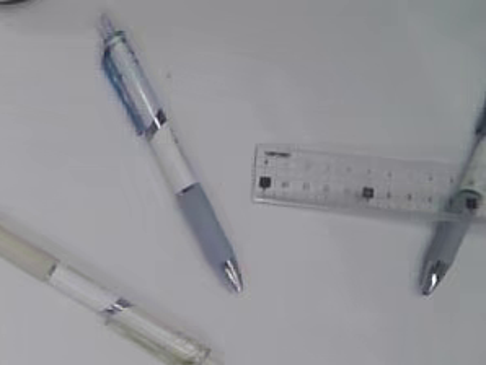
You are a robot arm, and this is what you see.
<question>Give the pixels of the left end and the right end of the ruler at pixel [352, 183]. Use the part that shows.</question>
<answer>[251, 172] and [461, 196]</answer>
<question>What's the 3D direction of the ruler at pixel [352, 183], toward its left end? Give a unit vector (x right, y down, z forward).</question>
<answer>(-0.92, -0.14, -0.36)</answer>
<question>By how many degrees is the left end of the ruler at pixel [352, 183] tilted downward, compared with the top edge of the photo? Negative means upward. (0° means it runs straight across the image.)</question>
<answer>-6</answer>
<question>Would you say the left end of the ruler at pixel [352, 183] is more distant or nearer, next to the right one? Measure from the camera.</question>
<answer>nearer</answer>
